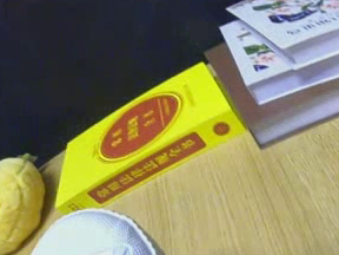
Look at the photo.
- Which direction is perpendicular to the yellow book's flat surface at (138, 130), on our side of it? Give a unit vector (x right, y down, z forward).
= x=-0.56, y=-0.69, z=-0.46
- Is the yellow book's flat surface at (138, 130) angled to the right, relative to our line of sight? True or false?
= false
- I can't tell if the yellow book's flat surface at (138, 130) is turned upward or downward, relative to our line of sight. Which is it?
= up
